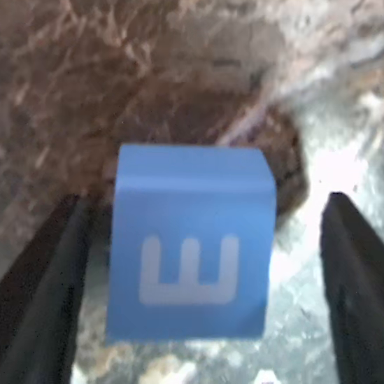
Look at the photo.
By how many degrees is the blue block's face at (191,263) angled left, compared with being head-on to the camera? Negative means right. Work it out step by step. Normal (right, down, forward): (0.09, 0.47, -0.88)
Result: -6
